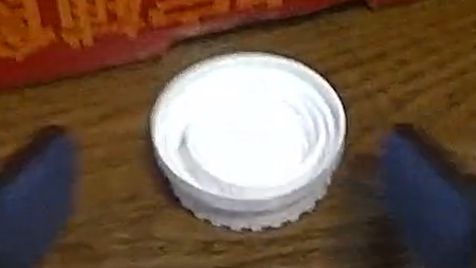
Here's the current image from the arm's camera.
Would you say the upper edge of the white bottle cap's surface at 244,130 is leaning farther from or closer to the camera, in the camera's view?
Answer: Farther
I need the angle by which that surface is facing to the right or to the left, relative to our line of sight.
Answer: 1 degree left
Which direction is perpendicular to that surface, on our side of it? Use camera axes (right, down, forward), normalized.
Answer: x=-0.02, y=-0.56, z=-0.83
